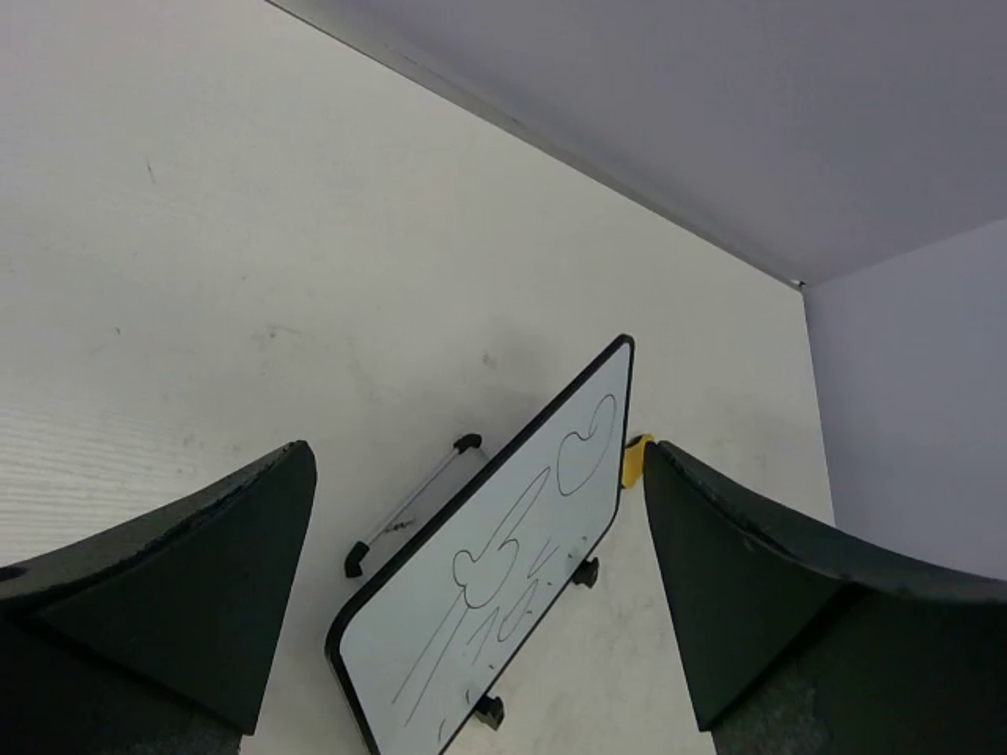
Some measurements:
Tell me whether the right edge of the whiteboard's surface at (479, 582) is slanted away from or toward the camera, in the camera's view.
away from the camera
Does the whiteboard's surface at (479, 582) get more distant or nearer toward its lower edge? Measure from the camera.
more distant
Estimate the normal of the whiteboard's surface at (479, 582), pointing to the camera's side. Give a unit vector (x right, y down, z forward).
[0.81, 0.32, -0.49]
